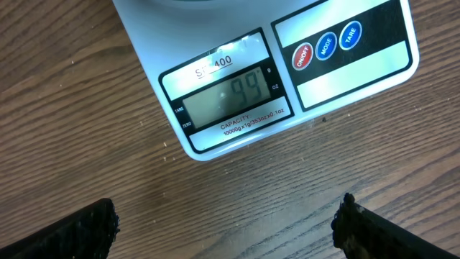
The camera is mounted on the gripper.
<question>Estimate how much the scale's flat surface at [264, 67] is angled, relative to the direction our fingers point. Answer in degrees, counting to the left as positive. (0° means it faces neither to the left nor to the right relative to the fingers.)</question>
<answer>2</answer>
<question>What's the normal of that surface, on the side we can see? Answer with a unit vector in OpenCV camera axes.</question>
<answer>[-0.04, 0.25, -0.97]</answer>
